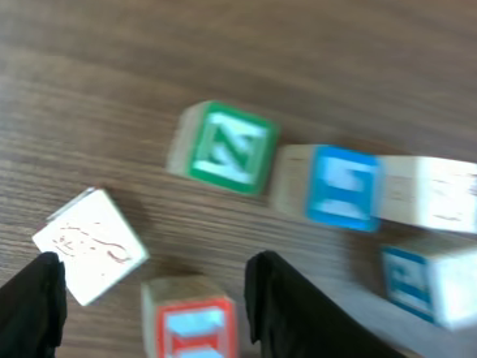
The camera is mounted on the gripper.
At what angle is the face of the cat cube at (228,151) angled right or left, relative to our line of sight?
right by 19°

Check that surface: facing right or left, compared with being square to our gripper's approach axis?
right

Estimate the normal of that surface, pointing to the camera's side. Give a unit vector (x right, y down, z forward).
x=0.35, y=0.08, z=-0.93

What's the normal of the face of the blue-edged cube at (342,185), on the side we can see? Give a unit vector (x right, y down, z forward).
x=0.33, y=0.02, z=-0.94

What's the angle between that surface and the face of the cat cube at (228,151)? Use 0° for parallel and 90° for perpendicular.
4°

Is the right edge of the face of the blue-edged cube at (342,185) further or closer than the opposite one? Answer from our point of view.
further

